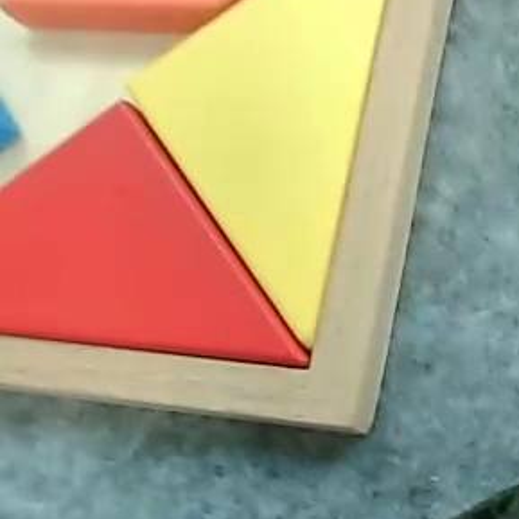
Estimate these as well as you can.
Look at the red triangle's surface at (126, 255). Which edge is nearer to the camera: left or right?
the right edge
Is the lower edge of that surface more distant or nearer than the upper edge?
nearer
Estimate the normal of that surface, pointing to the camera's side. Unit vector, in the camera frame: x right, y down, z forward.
(-0.46, -0.30, -0.84)
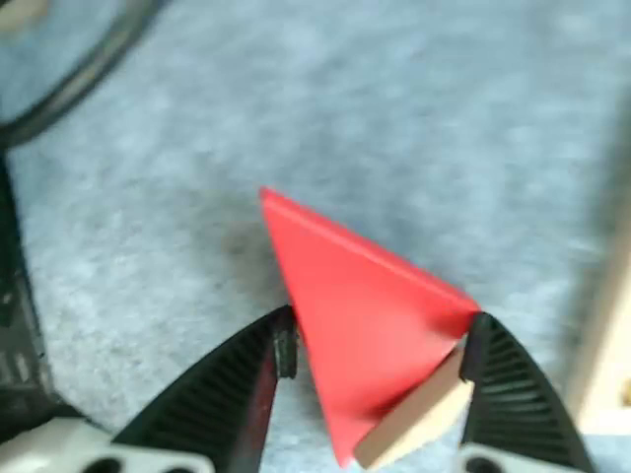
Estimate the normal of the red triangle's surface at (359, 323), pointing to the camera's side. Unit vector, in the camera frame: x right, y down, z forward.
(0.02, 0.45, -0.89)
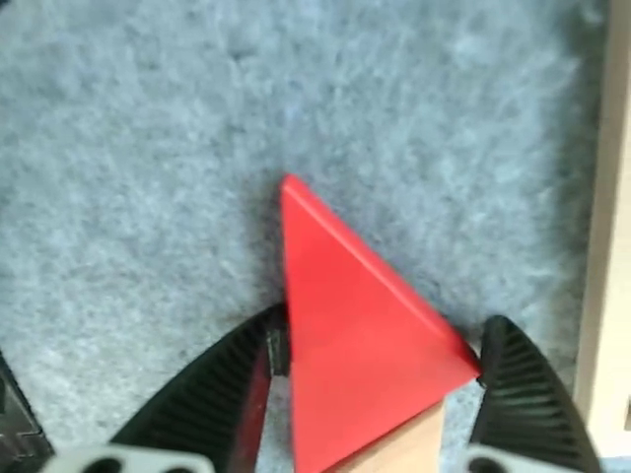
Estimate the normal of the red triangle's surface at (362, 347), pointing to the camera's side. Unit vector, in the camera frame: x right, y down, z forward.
(-0.10, 0.43, -0.90)
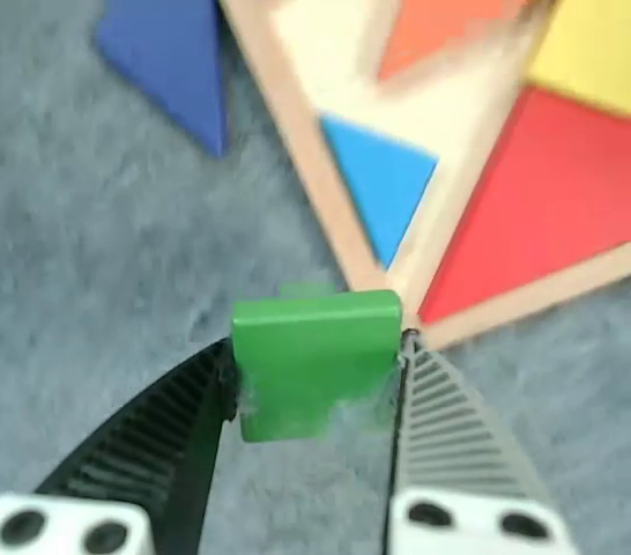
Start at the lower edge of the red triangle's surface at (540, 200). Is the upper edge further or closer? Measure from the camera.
closer
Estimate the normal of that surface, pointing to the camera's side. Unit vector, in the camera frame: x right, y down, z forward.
(0.00, 0.30, -0.95)
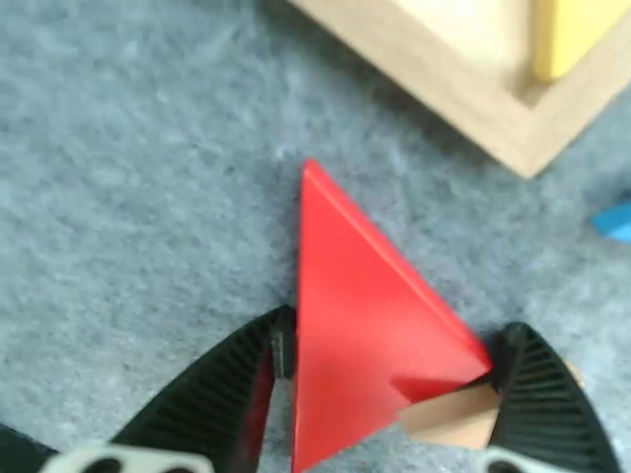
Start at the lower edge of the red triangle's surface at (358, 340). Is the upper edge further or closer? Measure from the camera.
closer
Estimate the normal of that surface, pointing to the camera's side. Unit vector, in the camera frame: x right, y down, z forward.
(-0.07, 0.53, -0.85)
